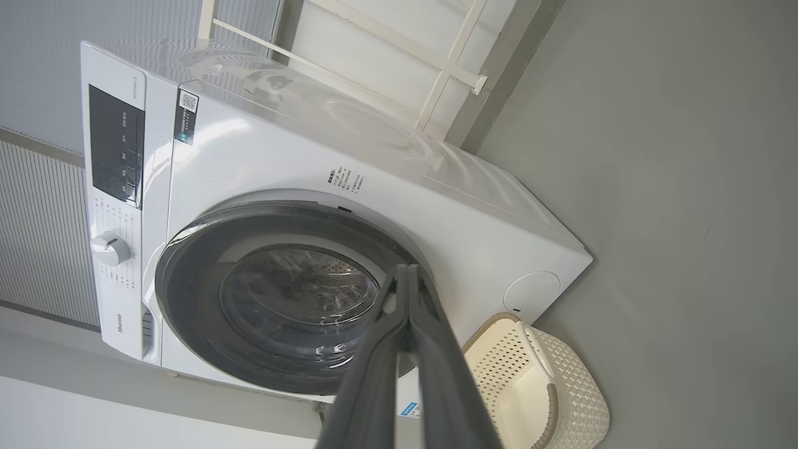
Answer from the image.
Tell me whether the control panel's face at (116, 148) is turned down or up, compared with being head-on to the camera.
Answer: Down.
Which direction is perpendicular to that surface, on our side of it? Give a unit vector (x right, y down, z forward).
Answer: [-0.01, 0.45, -0.89]
